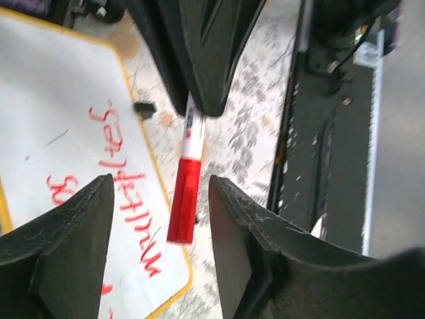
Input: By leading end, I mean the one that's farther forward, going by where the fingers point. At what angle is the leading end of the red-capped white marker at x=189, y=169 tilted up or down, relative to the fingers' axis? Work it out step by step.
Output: Ends: upper x=198, y=96; lower x=180, y=243
Axis, lower to upper (right, down, forward): (0.12, -0.99, 0.11)
Fingers: (-0.08, -0.80, 0.60)
Result: Up by 32°
